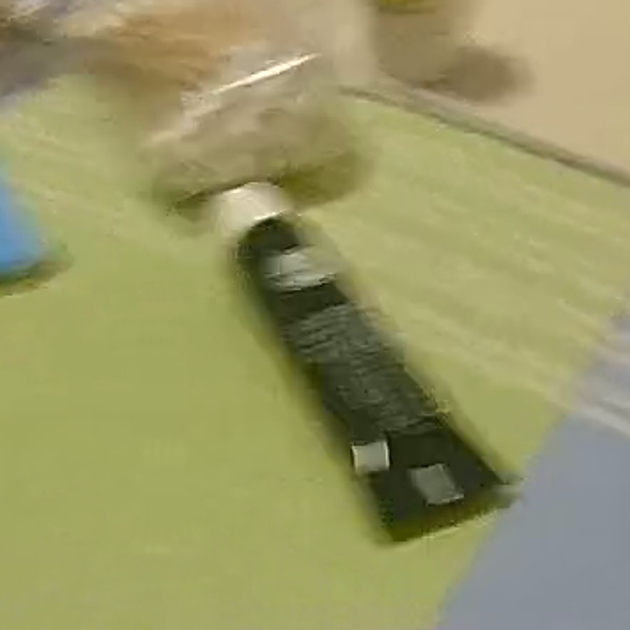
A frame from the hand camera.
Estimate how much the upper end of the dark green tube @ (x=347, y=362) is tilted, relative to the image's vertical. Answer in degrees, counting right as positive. -33
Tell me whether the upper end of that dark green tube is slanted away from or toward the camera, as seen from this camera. away
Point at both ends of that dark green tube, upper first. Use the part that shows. (x=234, y=194) and (x=456, y=533)
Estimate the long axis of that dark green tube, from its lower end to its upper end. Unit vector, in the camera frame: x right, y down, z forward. (-0.45, -0.69, 0.56)
